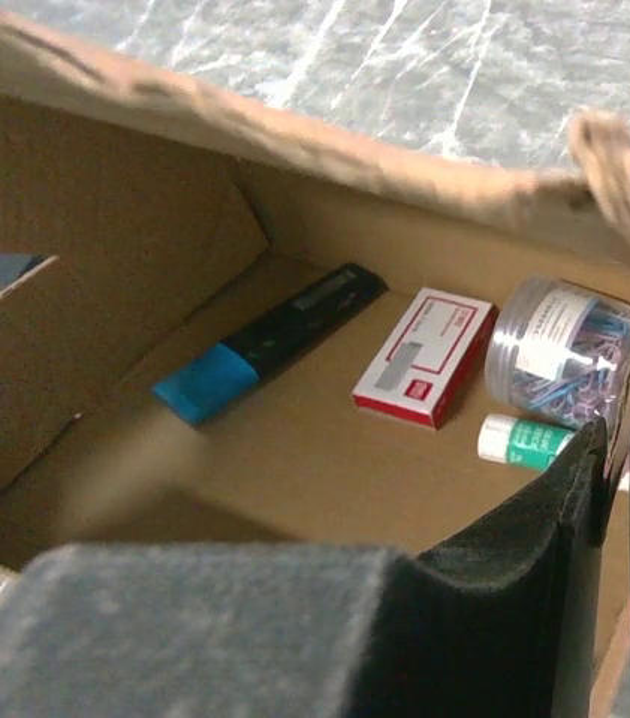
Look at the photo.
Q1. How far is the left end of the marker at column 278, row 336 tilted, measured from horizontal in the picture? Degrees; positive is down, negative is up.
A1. 34

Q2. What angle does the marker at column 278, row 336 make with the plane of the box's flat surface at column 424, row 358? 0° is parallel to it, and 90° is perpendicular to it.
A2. 5 degrees

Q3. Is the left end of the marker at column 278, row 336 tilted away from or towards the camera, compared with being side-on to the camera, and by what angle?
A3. towards the camera by 15 degrees

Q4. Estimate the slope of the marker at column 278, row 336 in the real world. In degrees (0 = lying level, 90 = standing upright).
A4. 20 degrees

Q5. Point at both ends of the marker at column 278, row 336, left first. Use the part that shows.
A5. column 170, row 409 and column 374, row 270

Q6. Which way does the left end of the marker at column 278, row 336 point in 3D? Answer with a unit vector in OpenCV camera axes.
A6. x=-0.75, y=0.61, z=-0.27

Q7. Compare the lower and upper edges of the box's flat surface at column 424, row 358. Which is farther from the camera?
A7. the upper edge

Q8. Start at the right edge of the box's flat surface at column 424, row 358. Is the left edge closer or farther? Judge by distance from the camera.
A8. farther

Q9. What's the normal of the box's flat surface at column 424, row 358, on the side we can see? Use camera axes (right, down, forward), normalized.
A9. x=-0.32, y=-0.59, z=-0.74

